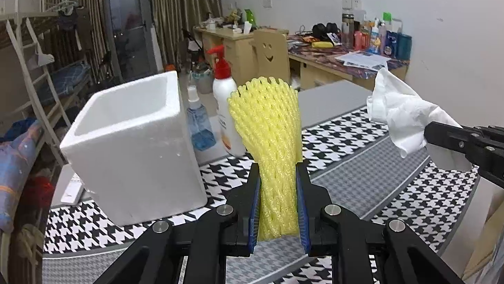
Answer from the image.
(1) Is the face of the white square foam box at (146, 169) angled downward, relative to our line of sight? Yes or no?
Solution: Yes.
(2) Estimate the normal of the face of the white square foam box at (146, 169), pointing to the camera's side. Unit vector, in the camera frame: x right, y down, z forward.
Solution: x=0.36, y=0.54, z=-0.76
